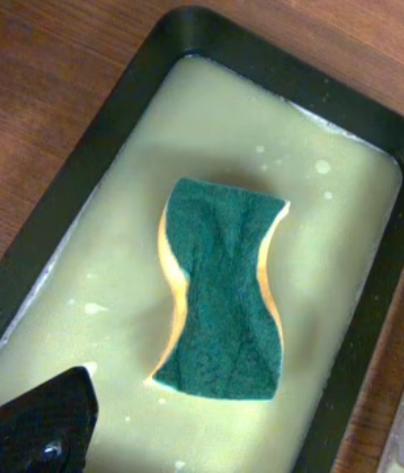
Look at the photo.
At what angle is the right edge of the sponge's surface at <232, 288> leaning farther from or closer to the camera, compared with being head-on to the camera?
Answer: Farther by 5 degrees.
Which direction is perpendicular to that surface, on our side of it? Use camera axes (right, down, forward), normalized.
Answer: [0.02, -0.21, -0.98]
